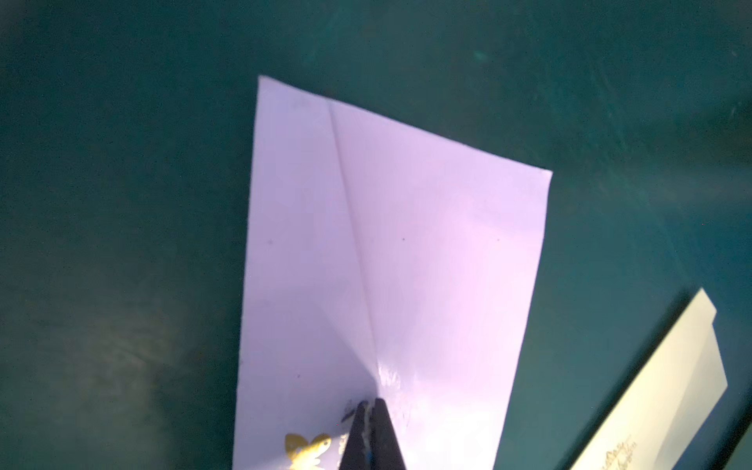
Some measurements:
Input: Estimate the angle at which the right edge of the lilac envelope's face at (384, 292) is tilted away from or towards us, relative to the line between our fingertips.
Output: 19 deg away from us
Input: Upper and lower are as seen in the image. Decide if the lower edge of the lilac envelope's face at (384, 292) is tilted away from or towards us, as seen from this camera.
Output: away from us
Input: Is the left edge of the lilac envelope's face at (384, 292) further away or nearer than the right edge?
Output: nearer
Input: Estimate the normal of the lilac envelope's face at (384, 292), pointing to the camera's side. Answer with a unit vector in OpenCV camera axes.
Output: (0.33, 0.16, -0.93)
